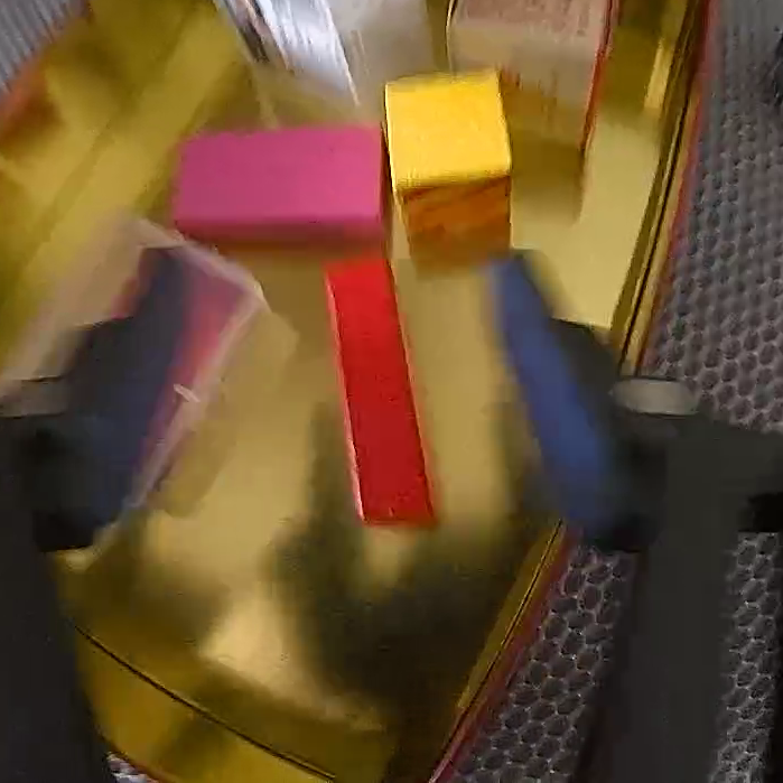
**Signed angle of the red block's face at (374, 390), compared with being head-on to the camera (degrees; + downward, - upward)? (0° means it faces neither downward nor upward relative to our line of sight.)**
-7

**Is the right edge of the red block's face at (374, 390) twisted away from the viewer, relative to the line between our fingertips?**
no

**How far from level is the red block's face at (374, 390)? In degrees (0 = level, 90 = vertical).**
6 degrees

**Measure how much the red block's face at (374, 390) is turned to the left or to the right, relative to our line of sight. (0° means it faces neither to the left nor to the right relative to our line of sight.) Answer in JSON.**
{"direction": "left", "degrees": 7}

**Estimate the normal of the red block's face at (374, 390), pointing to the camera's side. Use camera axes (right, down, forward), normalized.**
(-0.10, -0.12, -0.99)

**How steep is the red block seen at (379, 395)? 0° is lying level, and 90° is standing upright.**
6 degrees

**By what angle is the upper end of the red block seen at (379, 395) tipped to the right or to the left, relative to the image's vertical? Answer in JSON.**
{"direction": "left", "degrees": 9}

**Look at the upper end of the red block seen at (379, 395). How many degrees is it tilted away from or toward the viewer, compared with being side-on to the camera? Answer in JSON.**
{"direction": "away", "degrees": 8}

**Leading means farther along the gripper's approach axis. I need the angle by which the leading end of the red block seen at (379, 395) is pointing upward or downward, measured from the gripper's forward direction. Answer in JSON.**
{"direction": "up", "degrees": 42}

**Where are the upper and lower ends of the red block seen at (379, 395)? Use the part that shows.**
(357, 257) and (400, 532)

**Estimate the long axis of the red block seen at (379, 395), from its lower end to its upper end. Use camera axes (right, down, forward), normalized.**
(-0.16, -0.98, 0.13)

